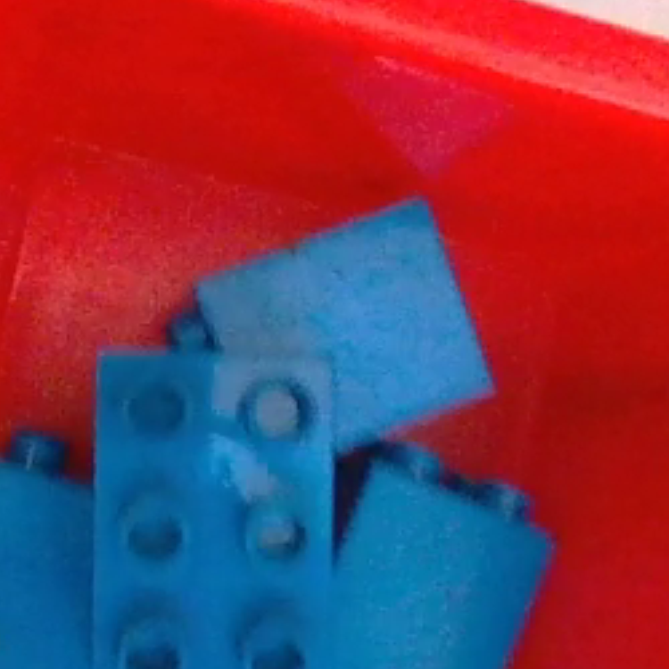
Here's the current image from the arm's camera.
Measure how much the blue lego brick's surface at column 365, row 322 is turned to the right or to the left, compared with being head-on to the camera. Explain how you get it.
Normal (right, down, forward): x=0.24, y=-0.05, z=-0.97
Result: 15 deg to the right.
